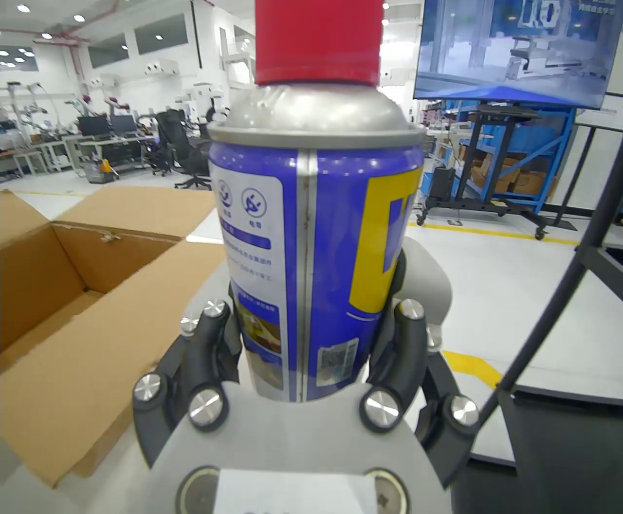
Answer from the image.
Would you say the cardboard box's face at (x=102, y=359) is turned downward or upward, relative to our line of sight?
Up.
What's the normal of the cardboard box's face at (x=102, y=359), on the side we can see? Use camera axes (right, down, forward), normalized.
(-0.05, -0.84, -0.55)
